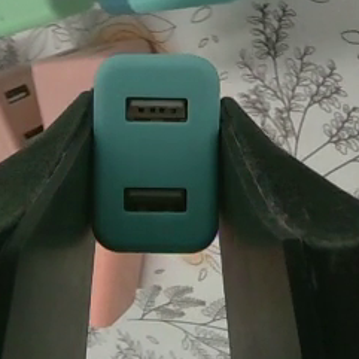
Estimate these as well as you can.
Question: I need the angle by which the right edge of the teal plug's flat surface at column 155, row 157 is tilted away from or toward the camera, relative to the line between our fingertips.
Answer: Toward by 2 deg

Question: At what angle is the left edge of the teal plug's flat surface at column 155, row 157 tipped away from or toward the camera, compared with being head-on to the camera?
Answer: Away by 3 deg

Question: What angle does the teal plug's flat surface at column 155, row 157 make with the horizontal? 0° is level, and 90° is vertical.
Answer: 38 deg

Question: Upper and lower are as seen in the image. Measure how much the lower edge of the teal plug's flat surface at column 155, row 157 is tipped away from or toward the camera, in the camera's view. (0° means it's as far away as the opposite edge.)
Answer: Away by 8 deg

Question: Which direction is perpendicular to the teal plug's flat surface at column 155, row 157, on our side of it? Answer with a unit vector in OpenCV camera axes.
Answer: (-0.01, 0.17, -0.99)

